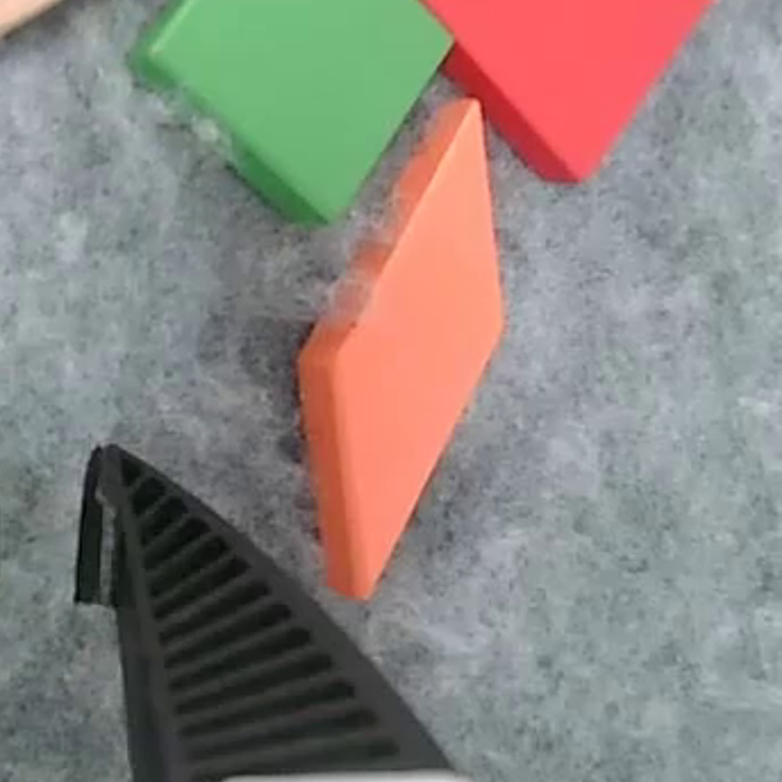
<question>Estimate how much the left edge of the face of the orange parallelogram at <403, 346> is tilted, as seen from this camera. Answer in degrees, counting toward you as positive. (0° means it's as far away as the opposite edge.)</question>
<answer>43</answer>
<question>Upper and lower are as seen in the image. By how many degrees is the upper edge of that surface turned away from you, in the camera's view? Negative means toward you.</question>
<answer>-2</answer>
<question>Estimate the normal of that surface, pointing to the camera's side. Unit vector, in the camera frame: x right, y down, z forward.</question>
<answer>[0.67, 0.06, -0.74]</answer>
